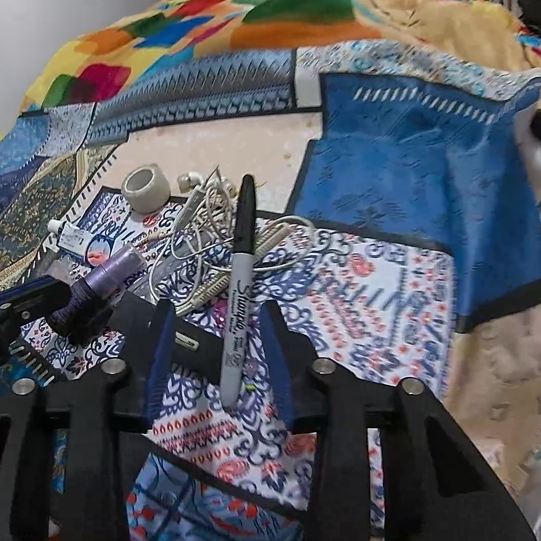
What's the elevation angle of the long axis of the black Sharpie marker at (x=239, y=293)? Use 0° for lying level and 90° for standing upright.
16 degrees.

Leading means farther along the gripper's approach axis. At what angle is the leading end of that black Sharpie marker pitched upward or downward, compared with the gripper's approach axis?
Upward by 57 degrees.

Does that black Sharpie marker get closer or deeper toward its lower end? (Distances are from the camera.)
Closer.

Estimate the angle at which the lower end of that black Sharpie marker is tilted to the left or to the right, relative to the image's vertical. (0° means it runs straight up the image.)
To the left by 5 degrees.

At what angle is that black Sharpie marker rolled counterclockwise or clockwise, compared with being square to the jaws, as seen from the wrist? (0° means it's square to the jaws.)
Clockwise by 7 degrees.

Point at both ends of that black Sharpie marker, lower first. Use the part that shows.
(x=227, y=411) and (x=248, y=174)

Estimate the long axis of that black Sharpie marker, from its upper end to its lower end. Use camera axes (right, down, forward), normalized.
(-0.05, 0.98, -0.21)

